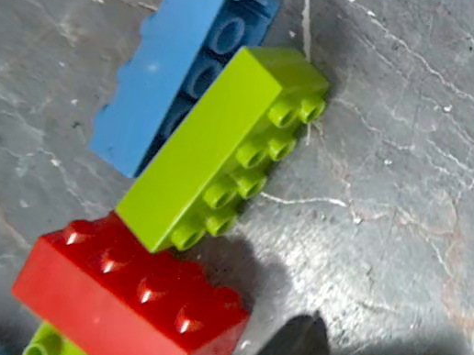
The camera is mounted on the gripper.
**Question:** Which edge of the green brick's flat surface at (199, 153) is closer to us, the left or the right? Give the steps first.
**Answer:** Normal (right, down, forward): [-0.56, 0.14, -0.82]
Result: The right edge.

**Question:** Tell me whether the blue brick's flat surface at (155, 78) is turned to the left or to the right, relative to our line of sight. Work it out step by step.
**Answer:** Normal (right, down, forward): [-0.55, 0.14, -0.82]
Result: To the left.

